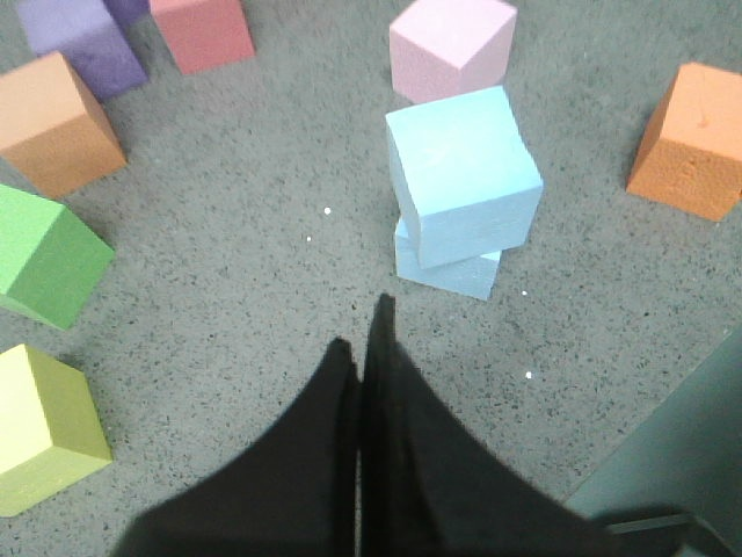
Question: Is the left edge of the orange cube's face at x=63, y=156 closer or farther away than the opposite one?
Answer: Closer.

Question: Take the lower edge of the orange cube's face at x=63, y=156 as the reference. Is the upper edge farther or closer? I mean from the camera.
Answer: Closer.

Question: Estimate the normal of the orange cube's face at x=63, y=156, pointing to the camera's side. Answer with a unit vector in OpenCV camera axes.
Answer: [0.52, 0.78, -0.36]

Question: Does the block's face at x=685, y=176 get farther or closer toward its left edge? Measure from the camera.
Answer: Farther.

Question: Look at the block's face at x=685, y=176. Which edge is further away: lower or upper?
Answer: The lower edge.

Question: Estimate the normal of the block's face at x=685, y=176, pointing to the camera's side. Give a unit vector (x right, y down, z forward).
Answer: [-0.44, 0.84, -0.31]

